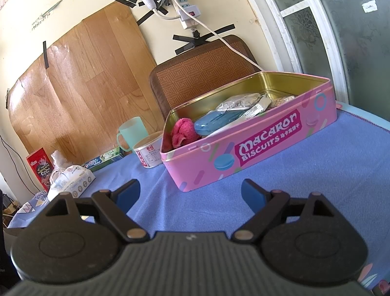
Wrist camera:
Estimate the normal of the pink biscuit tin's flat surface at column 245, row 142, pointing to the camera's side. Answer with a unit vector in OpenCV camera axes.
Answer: (0.08, 0.42, -0.90)
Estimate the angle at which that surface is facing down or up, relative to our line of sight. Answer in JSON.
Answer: {"direction": "down", "degrees": 25}
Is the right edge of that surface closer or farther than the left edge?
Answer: farther
